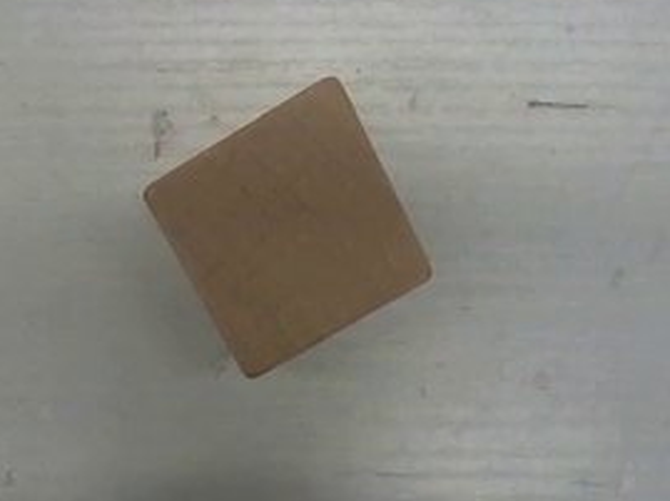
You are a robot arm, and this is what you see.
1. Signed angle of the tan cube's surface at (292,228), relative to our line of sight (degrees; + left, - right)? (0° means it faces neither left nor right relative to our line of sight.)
-4
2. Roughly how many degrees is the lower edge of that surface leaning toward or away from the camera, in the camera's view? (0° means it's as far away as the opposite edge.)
0 degrees.
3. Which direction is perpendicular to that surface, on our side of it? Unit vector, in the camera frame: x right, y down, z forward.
(0.11, 0.03, -0.99)
